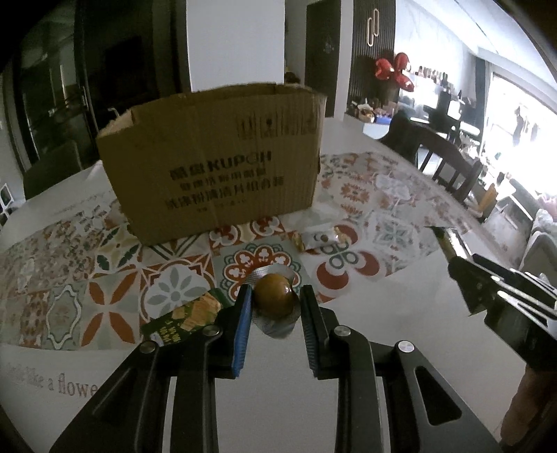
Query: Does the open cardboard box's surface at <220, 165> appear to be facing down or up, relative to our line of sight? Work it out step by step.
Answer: Normal (right, down, forward): x=0.34, y=0.67, z=-0.66
Result: down
